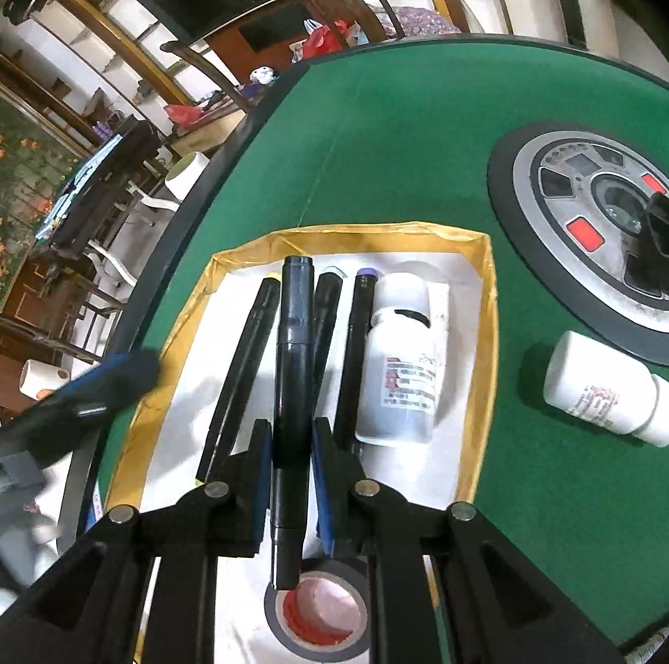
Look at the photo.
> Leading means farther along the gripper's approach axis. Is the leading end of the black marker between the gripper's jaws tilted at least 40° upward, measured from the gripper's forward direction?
yep
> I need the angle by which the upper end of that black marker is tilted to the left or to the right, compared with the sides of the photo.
to the right by 3°
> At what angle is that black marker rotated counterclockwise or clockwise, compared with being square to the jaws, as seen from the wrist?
clockwise by 3°
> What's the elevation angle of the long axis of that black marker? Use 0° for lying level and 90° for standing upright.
10°
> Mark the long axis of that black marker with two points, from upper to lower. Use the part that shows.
300,256 and 284,591
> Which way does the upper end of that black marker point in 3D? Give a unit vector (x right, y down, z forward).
(0.01, -0.97, 0.26)
